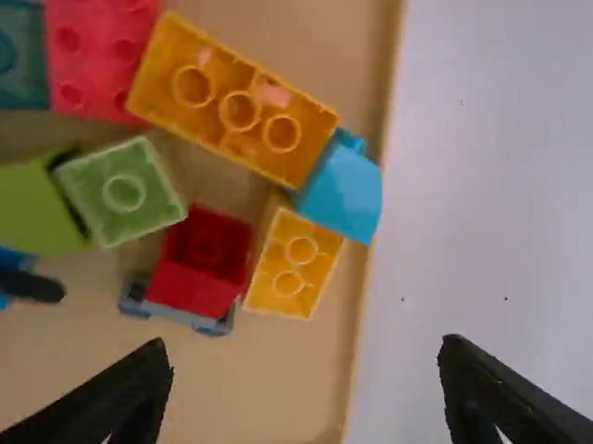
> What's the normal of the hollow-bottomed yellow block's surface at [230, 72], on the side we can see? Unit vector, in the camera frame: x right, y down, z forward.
[0.18, 0.41, -0.89]
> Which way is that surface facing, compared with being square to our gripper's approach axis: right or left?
Right.
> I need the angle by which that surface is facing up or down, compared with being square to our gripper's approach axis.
Up by 1 degree.
